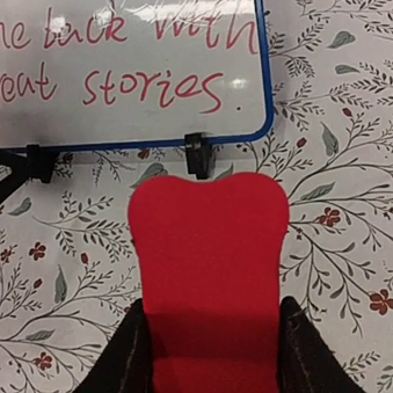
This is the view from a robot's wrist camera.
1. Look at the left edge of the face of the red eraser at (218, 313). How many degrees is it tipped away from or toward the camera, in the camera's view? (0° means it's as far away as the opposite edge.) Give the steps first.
Normal (right, down, forward): [-0.07, 0.07, -1.00]
Result: Away by 1 deg
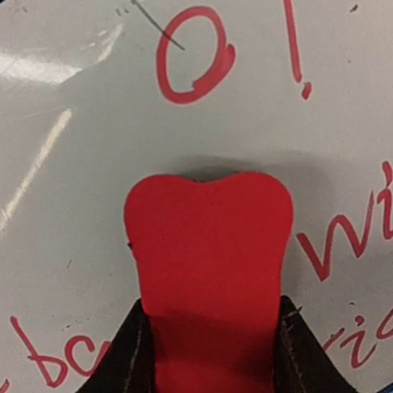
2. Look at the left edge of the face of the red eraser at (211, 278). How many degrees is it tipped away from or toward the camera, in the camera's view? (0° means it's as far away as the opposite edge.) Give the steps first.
Normal (right, down, forward): [-0.11, -0.03, -0.99]
Result: Away by 4 deg
